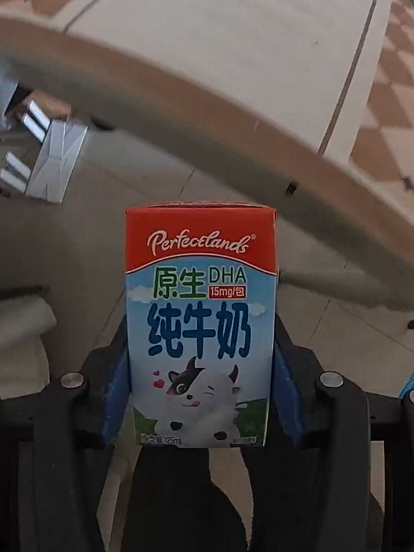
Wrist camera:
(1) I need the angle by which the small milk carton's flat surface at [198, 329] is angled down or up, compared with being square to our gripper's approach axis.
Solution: up by 16°
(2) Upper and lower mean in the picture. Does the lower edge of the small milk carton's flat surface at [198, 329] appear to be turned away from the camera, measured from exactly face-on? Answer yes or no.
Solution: yes
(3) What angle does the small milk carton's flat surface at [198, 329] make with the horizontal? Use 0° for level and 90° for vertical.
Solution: 6°
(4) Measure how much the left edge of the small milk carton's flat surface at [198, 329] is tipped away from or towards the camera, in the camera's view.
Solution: 0°
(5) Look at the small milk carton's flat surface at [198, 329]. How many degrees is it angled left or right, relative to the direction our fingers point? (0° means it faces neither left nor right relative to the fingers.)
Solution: 0°
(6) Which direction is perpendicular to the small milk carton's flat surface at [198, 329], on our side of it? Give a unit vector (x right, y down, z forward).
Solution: x=0.03, y=0.09, z=-1.00
